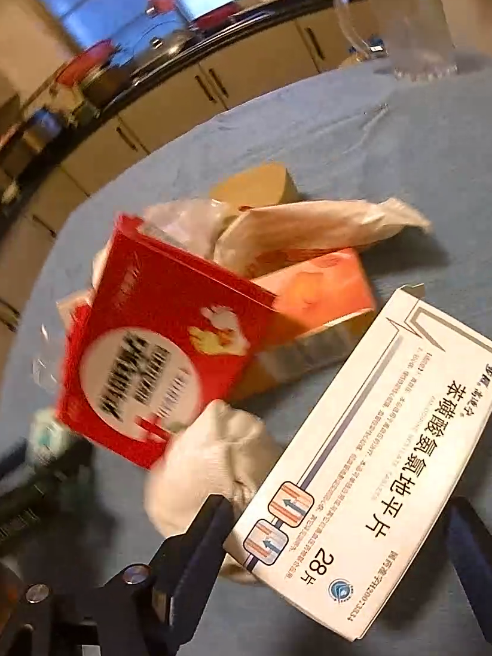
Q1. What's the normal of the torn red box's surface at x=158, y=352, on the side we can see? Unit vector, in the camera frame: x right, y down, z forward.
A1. x=0.04, y=0.34, z=-0.94

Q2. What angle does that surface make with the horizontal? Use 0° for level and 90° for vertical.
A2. 63°

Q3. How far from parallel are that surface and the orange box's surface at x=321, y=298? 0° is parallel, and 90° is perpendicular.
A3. 59°

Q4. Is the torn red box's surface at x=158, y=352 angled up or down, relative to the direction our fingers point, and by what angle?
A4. down by 18°

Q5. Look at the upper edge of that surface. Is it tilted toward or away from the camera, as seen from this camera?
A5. toward

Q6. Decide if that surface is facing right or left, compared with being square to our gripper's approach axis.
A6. right

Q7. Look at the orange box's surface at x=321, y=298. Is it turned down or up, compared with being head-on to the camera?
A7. up

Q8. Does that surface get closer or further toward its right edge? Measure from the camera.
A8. closer

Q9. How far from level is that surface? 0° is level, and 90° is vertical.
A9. 5°

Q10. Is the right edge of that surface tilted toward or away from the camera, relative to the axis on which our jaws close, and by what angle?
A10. toward by 13°

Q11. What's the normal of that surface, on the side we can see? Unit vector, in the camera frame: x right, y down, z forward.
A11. x=-0.43, y=-0.50, z=-0.75

